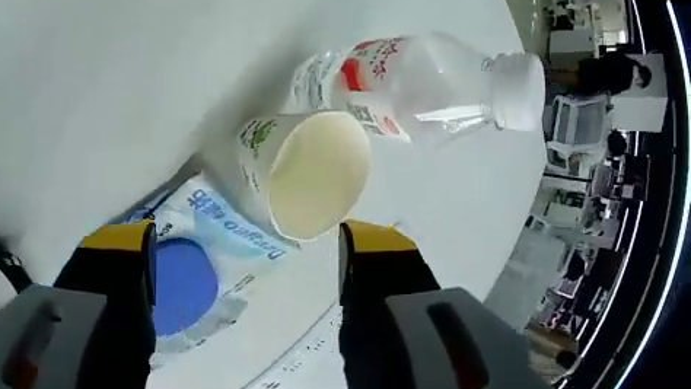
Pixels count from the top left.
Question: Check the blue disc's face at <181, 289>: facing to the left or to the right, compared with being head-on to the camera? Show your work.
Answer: Normal (right, down, forward): (0.59, 0.29, -0.75)
Result: Right.

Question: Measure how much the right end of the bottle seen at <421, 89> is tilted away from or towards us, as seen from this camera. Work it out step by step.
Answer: Ends: right <544, 101>; left <293, 79>
Axis, left to right (right, down, forward): (0.75, 0.33, -0.58)
Result: 32° towards.

